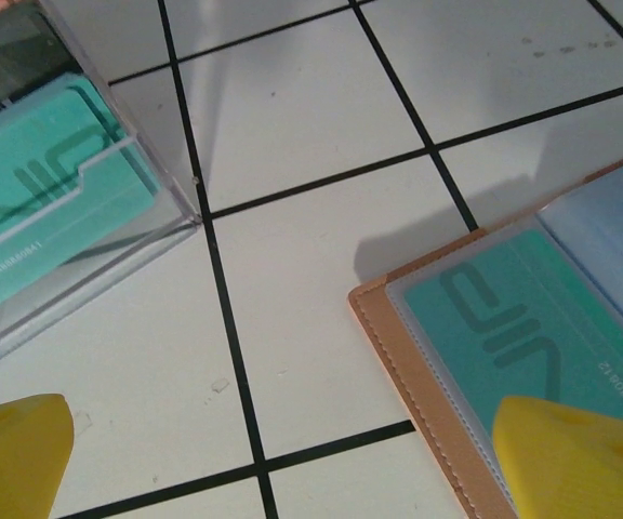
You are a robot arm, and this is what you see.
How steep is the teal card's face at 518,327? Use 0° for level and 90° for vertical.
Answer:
4 degrees
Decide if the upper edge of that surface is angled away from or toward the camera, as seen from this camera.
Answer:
away from the camera
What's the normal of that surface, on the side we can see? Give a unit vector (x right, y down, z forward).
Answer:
(-0.14, -0.41, -0.90)
